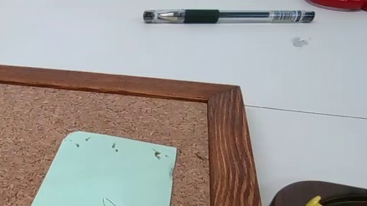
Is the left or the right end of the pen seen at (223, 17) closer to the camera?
The left end
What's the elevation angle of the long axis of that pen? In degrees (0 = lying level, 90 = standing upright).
0°
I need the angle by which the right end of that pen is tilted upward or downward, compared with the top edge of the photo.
0°
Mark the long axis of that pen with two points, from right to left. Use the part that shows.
(314, 16) and (143, 17)
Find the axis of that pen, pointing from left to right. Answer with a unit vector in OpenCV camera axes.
x=0.96, y=0.02, z=0.27
